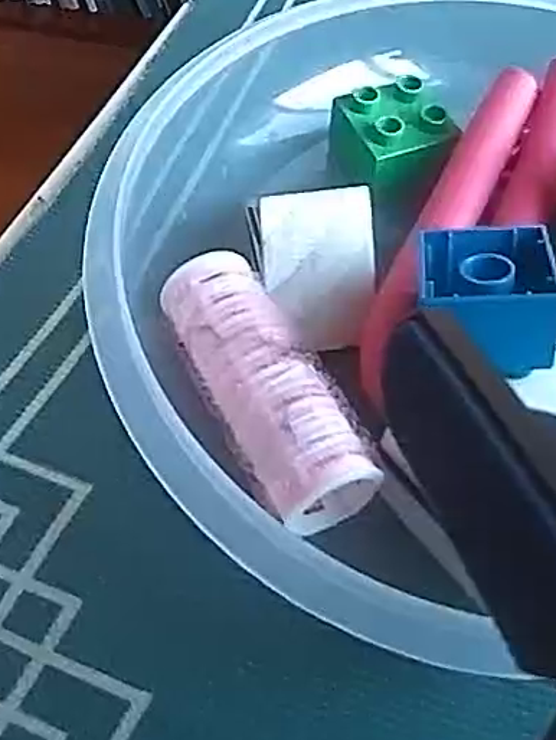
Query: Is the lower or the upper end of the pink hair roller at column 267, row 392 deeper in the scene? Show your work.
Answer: Ends: upper column 189, row 262; lower column 343, row 521
Axis, lower to upper (right, down, forward): [-0.47, -0.75, 0.47]
Result: the upper end
